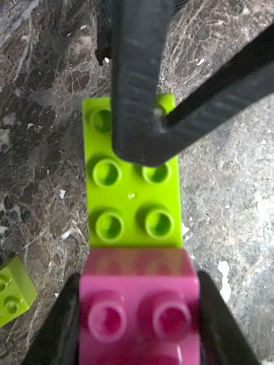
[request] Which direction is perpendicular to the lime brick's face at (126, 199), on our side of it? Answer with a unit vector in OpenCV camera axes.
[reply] [-0.04, 0.15, -0.99]
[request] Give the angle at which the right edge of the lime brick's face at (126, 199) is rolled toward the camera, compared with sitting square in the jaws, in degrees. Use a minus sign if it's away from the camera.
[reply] 3
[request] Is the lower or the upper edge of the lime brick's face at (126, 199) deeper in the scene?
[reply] Lower.
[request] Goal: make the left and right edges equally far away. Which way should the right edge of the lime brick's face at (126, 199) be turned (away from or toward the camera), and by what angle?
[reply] Turn it 4 degrees away from the camera.
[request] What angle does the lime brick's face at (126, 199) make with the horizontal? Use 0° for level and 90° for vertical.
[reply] 2 degrees.
